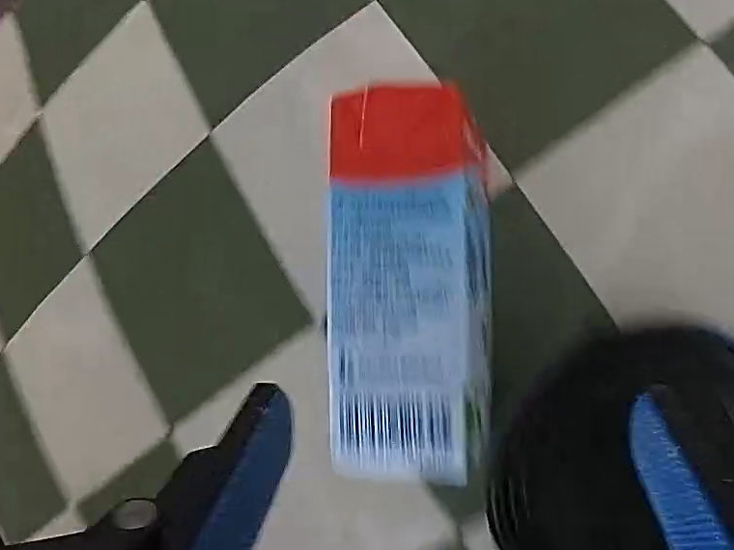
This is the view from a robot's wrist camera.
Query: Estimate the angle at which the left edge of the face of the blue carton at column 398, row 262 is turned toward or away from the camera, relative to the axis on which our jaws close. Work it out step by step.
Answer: Normal (right, down, forward): x=-0.30, y=-0.05, z=-0.95
Line between the fingertips: x=0.99, y=0.01, z=-0.15
Result: 9 degrees away
